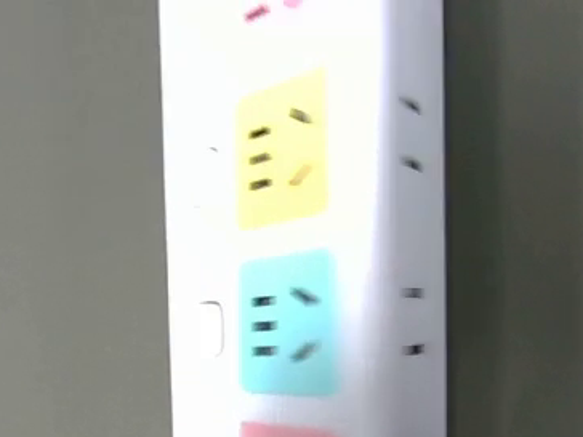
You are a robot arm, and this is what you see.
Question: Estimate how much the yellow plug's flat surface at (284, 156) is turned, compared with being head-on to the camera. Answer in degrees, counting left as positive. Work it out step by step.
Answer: Normal (right, down, forward): x=-0.64, y=-0.14, z=-0.76
Result: 41

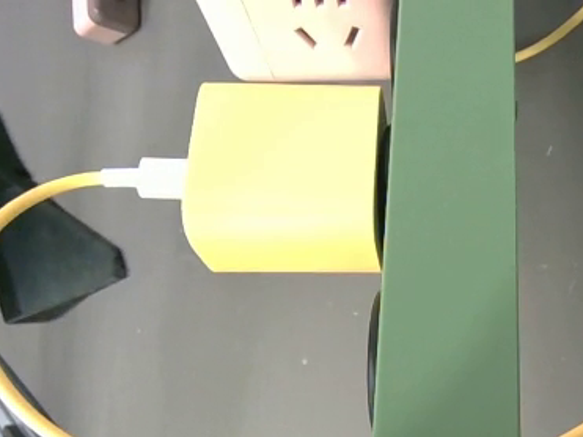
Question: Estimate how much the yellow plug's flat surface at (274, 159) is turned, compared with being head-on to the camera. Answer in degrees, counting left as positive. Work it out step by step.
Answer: Normal (right, down, forward): x=-0.23, y=-0.44, z=-0.87
Result: 17

